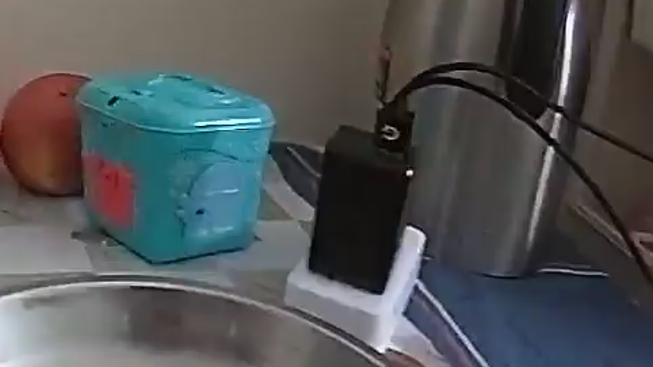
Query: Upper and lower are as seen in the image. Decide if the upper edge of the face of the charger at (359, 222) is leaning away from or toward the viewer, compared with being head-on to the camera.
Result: Toward
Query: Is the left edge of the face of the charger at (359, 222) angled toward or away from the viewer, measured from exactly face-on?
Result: Away
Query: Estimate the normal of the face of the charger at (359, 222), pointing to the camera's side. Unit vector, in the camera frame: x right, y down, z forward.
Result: (-0.23, 0.32, -0.92)
